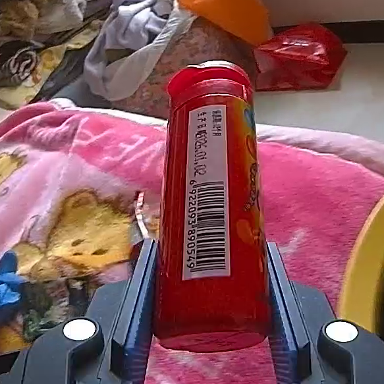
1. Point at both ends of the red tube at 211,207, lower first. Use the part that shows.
208,352 and 215,61
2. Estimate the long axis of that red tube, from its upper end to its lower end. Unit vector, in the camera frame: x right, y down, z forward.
[-0.05, 0.86, -0.51]
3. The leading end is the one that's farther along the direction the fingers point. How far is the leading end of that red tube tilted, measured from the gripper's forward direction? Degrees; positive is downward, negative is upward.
-39
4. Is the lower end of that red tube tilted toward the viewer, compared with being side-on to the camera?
Yes.
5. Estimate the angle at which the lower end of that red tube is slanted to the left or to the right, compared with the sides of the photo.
Left by 1 degree.
